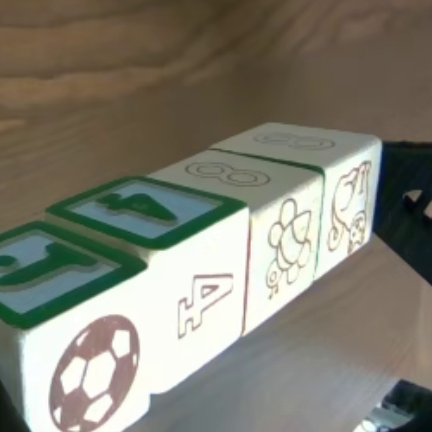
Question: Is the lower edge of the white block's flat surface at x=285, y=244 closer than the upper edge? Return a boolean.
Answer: false

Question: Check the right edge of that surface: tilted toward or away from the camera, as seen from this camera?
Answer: away

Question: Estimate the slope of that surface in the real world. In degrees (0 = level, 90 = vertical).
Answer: 2°

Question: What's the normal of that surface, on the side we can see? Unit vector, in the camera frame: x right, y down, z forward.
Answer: (0.85, 0.19, -0.50)

